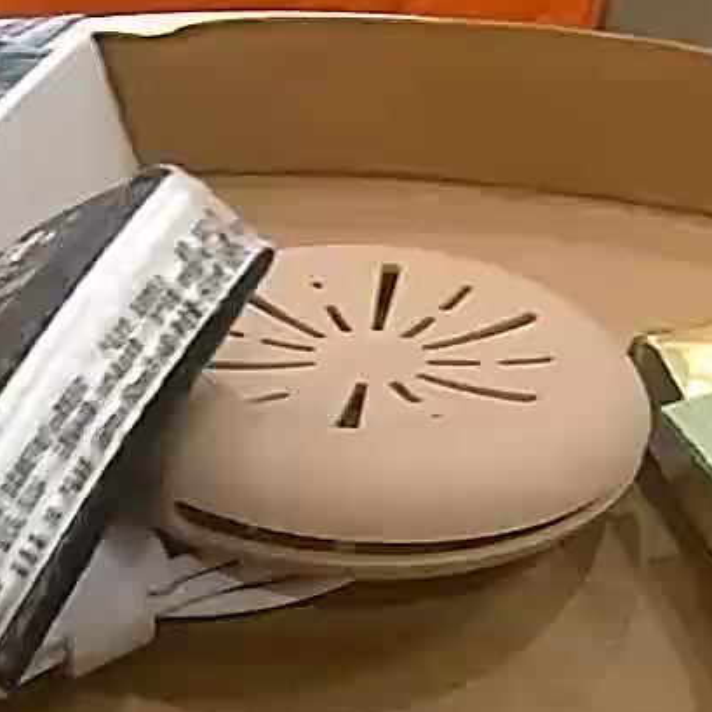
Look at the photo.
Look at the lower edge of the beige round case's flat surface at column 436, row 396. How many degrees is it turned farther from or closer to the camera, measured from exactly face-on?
closer to the camera by 58°
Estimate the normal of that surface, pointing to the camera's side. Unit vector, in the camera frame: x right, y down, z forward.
(0.03, -0.87, -0.50)
